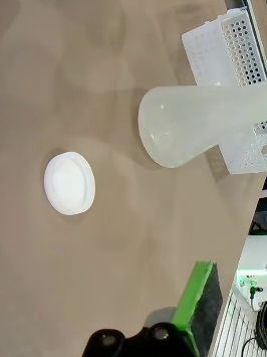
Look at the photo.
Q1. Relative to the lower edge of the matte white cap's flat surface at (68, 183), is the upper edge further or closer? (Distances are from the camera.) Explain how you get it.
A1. Normal (right, down, forward): [0.79, -0.17, -0.59]
Result: further

